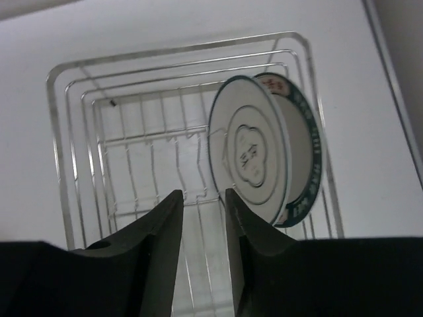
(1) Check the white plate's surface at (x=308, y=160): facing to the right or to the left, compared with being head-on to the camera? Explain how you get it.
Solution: Normal (right, down, forward): [-0.92, 0.08, -0.38]
Result: to the left
